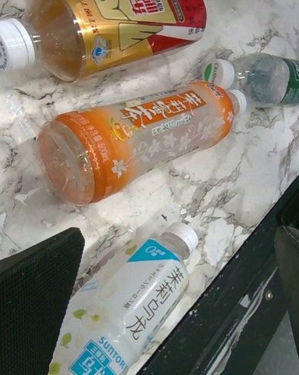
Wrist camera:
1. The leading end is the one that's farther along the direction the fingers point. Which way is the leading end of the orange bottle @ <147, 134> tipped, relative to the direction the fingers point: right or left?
Right
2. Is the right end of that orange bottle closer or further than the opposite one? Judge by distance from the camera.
Further
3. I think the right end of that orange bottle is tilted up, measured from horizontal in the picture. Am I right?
Yes
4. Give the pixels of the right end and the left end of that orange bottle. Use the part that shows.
<245, 97> and <46, 173>
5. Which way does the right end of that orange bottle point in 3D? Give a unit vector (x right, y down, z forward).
[0.71, -0.38, 0.59]
